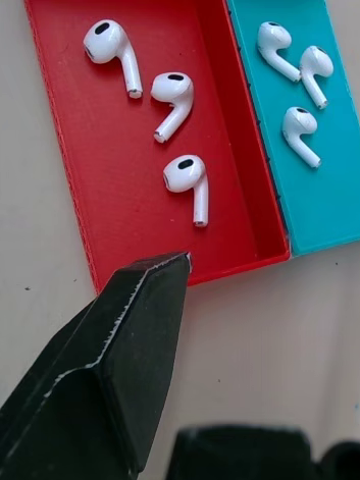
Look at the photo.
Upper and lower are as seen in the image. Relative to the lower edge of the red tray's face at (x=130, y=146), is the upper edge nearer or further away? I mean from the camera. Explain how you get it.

Normal (right, down, forward): (0.17, -0.16, -0.97)
Result: further away

